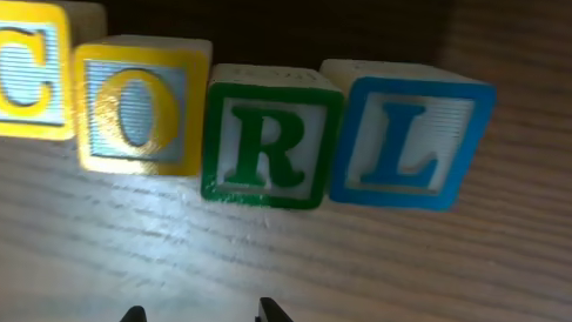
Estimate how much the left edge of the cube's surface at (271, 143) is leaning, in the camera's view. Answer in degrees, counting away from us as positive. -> -6
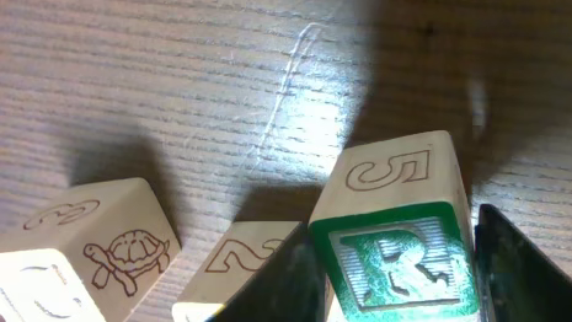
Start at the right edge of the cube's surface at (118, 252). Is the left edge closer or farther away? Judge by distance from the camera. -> Closer.
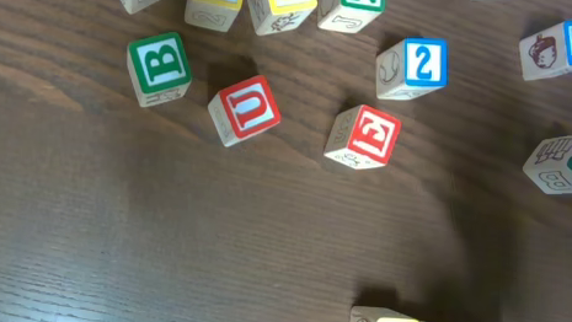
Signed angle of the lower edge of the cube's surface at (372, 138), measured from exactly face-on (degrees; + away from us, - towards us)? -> -11
